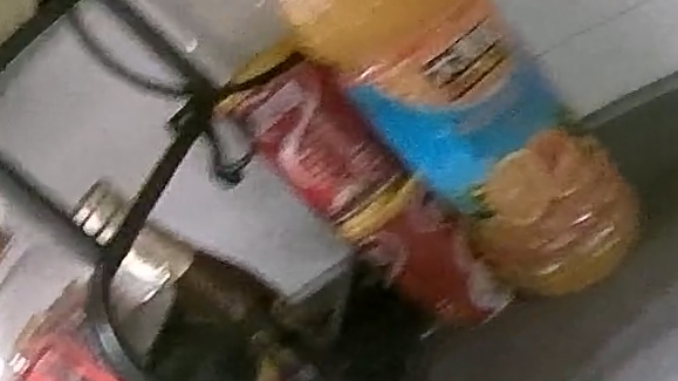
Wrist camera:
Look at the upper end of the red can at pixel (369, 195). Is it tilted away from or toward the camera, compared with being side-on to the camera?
Toward.
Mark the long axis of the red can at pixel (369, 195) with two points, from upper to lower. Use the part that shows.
(251, 73) and (488, 321)
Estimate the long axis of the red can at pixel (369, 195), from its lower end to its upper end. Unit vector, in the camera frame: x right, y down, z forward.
x=-0.68, y=-0.71, z=-0.17
